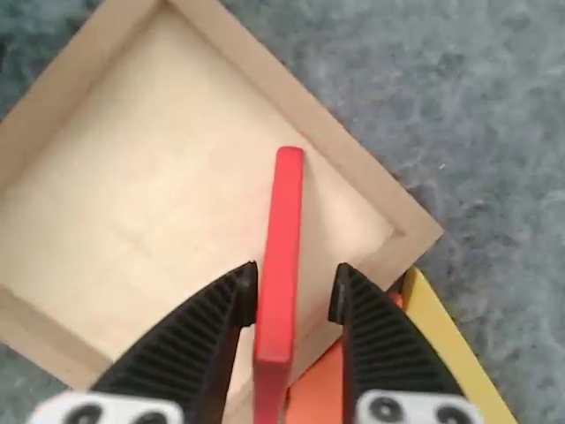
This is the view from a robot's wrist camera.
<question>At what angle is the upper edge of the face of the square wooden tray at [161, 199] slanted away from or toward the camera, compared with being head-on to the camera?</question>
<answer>toward the camera by 7 degrees</answer>
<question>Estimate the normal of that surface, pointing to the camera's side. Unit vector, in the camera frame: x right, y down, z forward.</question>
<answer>(0.14, 0.15, -0.98)</answer>
